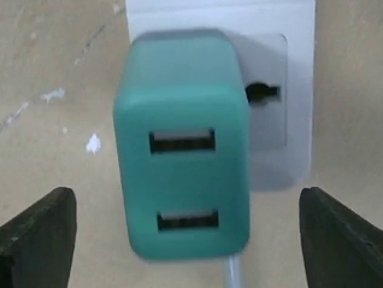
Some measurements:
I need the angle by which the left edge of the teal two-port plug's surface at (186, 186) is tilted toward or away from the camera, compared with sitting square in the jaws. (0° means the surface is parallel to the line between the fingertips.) 2 degrees toward
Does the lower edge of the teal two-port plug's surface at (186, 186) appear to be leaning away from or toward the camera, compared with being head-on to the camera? away
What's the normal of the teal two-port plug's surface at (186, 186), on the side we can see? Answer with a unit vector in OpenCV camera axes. x=0.02, y=0.43, z=-0.90
